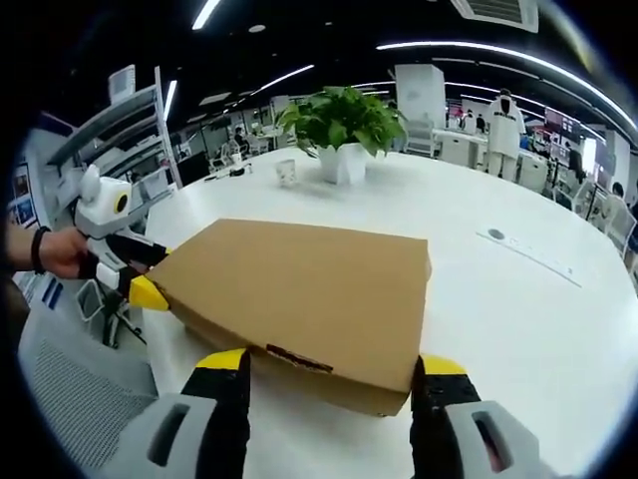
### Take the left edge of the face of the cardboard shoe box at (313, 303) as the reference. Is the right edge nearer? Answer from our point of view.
Yes

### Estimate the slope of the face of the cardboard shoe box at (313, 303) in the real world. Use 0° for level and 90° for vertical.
1°

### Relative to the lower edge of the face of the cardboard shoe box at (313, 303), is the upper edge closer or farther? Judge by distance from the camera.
Farther

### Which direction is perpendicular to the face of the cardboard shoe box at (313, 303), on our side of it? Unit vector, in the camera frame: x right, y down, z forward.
x=-0.14, y=-0.84, z=-0.53

